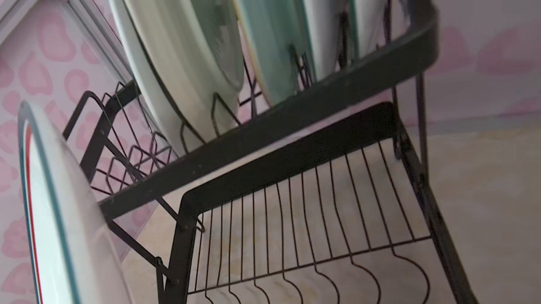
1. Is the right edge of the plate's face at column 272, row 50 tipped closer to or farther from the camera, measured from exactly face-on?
farther
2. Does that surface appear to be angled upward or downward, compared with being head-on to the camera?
down
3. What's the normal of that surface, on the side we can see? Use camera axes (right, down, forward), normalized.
x=0.18, y=0.57, z=-0.80
